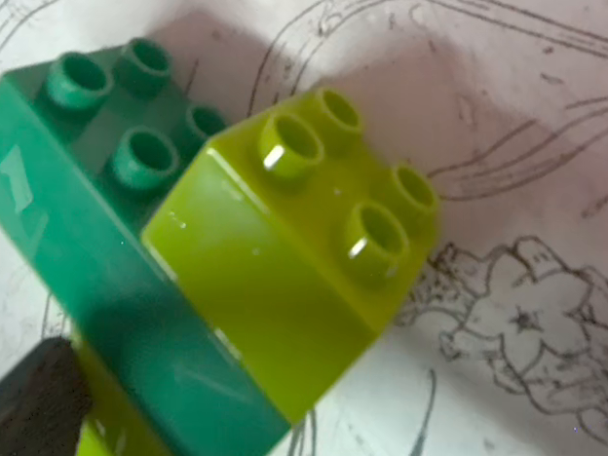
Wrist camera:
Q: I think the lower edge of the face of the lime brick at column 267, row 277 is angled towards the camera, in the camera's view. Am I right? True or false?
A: false
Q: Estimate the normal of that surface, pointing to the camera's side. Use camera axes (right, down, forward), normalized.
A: (-0.33, 0.38, -0.86)
